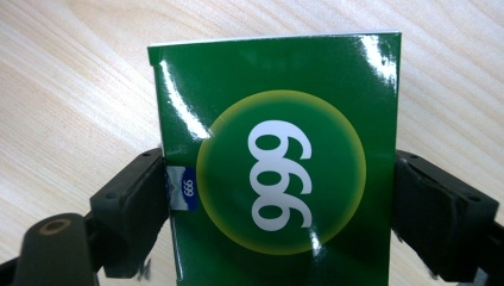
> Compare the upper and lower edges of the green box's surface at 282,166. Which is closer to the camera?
upper
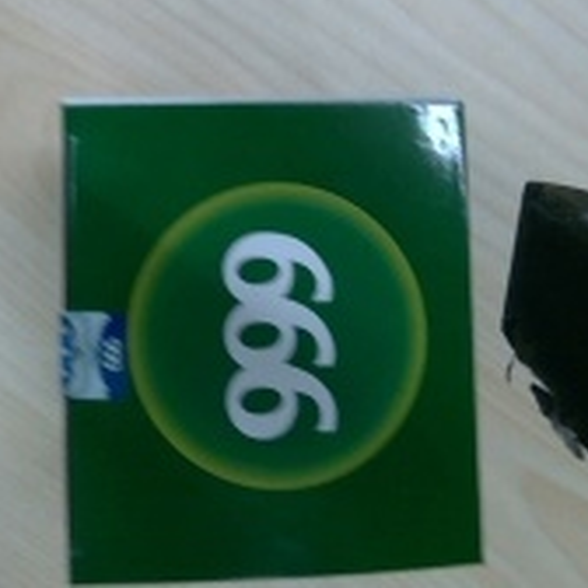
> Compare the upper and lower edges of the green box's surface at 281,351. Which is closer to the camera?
upper
